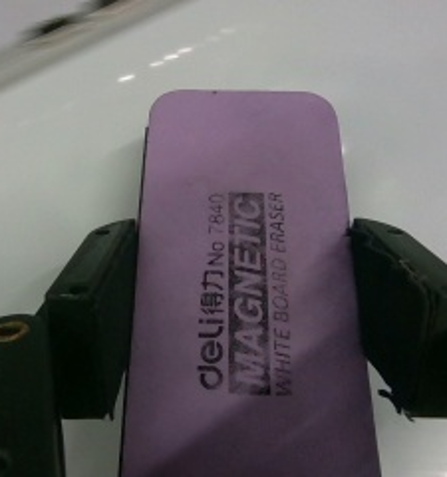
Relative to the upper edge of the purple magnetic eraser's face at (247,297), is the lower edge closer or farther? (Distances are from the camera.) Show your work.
Normal (right, down, forward): (0.05, -0.40, -0.92)
Result: closer
